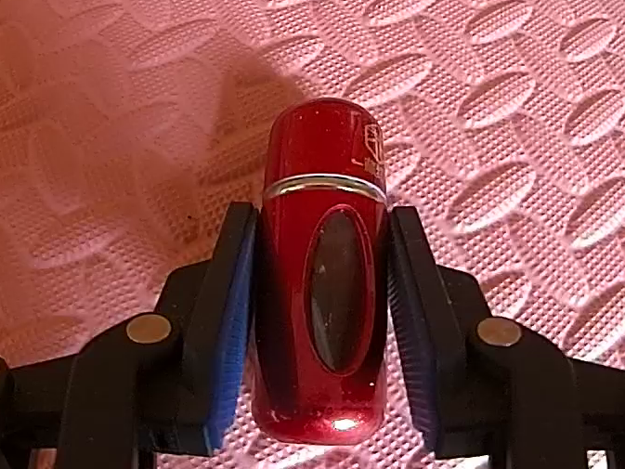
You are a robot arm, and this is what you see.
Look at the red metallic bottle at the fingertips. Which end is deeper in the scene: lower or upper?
upper

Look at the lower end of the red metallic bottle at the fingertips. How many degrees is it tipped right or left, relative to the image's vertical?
2° left

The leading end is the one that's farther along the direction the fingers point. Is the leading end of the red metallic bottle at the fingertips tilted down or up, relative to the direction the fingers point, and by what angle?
42° up

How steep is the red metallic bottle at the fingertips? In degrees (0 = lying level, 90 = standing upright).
5°

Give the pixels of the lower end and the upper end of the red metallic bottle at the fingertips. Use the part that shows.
(317,444) and (329,98)

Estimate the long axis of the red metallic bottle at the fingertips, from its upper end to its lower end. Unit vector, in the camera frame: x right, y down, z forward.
x=-0.04, y=0.96, z=-0.29

